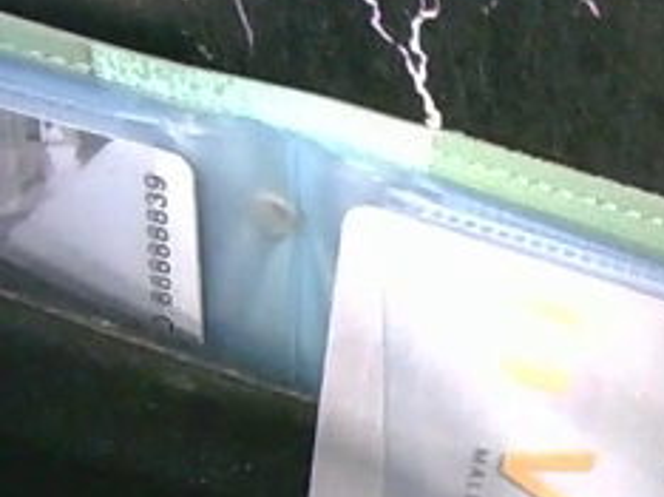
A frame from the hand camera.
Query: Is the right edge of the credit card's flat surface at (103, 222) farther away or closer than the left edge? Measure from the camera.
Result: closer
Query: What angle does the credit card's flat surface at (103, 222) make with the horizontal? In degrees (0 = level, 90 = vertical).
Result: 5 deg
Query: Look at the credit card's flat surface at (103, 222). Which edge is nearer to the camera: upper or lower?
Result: upper
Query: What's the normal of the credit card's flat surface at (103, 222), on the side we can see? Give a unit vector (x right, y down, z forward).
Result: x=-0.53, y=0.22, z=-0.82
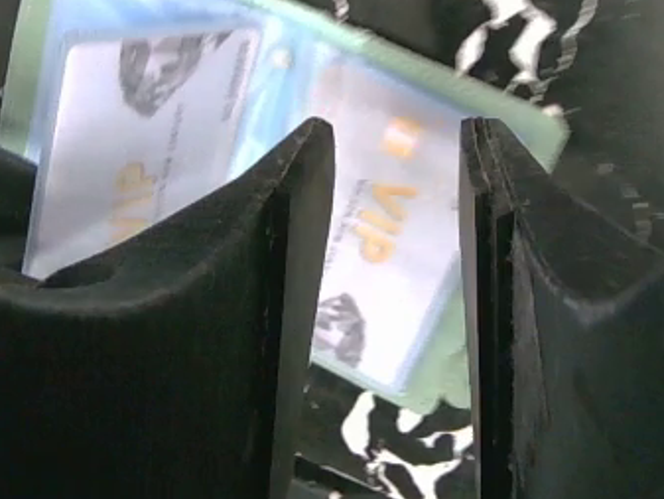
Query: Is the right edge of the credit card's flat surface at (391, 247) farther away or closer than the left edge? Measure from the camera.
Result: closer
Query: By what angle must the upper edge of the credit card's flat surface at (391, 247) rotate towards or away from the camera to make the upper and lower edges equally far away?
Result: turn it away from the camera by 29 deg
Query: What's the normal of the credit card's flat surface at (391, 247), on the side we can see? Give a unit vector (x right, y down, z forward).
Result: x=-0.32, y=0.47, z=-0.82
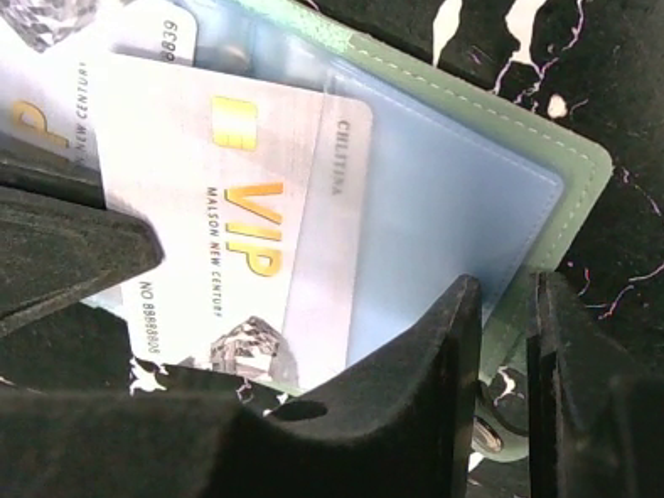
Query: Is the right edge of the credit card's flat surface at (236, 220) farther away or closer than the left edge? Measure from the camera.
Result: closer
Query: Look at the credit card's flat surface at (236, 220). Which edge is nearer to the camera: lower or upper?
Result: upper
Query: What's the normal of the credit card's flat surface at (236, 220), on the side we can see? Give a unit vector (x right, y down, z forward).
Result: x=-0.29, y=0.55, z=-0.78
